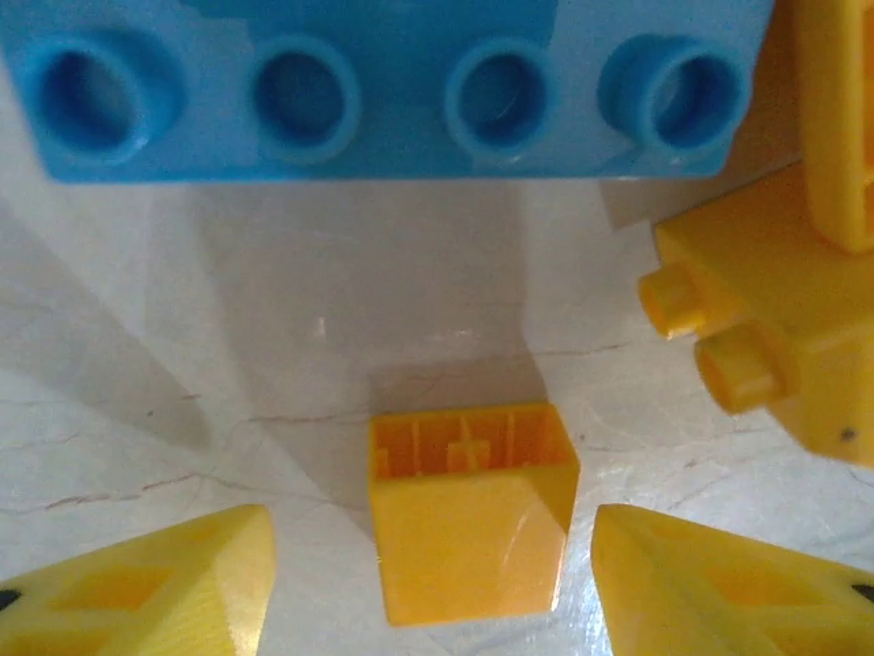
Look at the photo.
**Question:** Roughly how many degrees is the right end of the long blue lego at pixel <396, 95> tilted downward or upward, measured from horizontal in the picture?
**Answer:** 0 deg.

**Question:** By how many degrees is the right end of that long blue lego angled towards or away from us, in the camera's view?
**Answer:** Away from us by 6 deg.

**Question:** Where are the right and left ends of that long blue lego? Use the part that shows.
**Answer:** <753, 97> and <13, 95>

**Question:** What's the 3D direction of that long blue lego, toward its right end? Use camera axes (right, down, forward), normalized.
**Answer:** x=0.99, y=-0.05, z=0.13

